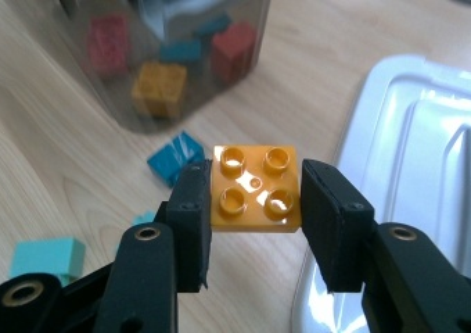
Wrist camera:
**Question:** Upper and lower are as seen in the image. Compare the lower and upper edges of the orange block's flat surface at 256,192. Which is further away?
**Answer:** The upper edge.

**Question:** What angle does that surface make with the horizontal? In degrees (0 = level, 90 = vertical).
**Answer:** 5°.

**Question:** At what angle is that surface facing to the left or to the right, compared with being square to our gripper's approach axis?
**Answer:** To the right by 4°.

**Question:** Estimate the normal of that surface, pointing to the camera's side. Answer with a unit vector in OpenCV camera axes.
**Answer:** (0.06, -0.43, -0.90)

